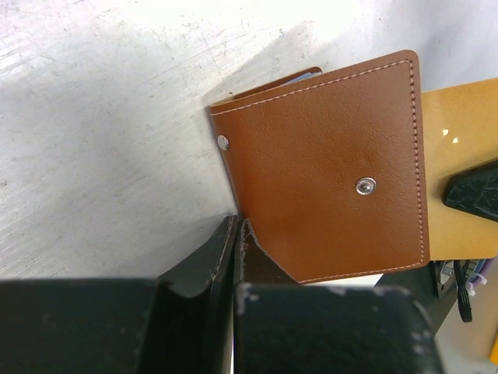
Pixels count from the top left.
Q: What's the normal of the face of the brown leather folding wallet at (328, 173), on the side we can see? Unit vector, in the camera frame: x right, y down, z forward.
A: [-0.15, 0.41, -0.90]
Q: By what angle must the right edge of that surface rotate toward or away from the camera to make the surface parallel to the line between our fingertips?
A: turn it away from the camera by 8 degrees
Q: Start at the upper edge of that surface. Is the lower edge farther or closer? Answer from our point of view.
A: farther
